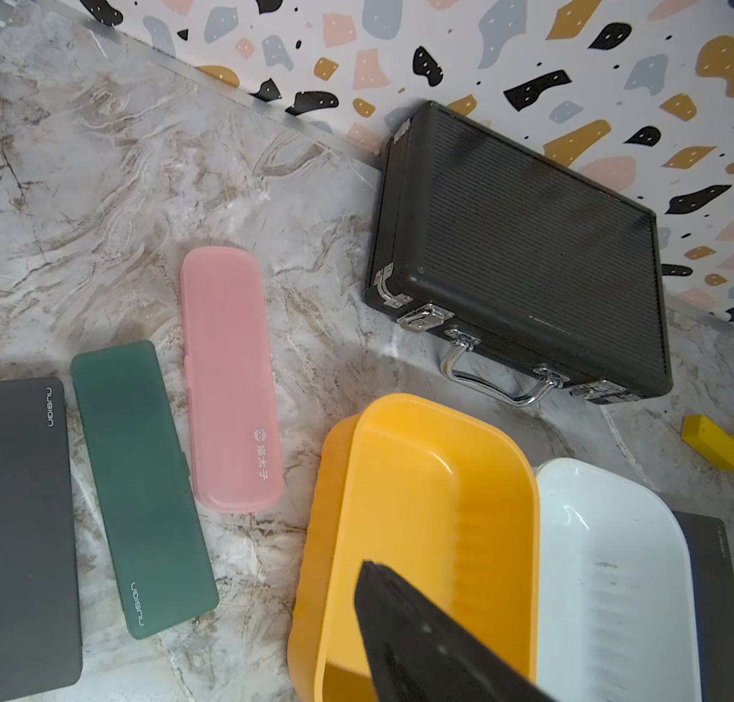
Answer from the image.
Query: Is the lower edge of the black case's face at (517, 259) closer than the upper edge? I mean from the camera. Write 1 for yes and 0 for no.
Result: 1
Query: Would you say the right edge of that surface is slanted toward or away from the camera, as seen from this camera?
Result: Away.
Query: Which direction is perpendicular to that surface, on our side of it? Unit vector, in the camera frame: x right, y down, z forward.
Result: x=0.60, y=-0.26, z=-0.75
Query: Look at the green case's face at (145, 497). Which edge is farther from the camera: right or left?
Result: Right.
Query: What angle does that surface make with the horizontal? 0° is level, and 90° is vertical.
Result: 1 deg.
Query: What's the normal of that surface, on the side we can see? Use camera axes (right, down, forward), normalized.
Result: x=0.63, y=-0.27, z=-0.73
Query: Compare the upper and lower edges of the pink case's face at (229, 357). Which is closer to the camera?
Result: Lower.
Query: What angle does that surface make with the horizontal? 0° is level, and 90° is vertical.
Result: 6 deg.
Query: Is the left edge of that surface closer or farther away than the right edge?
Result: Closer.
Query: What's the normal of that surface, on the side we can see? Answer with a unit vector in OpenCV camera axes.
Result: x=0.56, y=-0.20, z=-0.81
